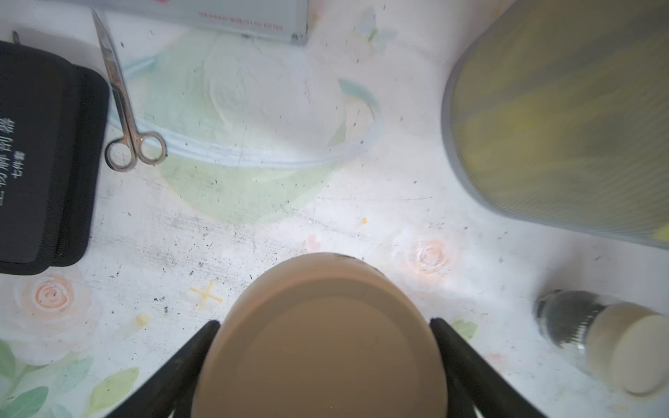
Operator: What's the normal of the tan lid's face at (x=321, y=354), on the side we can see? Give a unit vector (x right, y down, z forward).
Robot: x=0.13, y=-0.03, z=-0.99
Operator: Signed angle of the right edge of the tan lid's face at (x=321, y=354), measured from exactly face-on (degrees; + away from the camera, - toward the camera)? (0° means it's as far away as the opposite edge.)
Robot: 5
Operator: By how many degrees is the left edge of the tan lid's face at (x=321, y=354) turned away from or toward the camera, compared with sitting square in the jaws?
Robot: 6° toward
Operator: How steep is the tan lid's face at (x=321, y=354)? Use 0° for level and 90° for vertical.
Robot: 5°
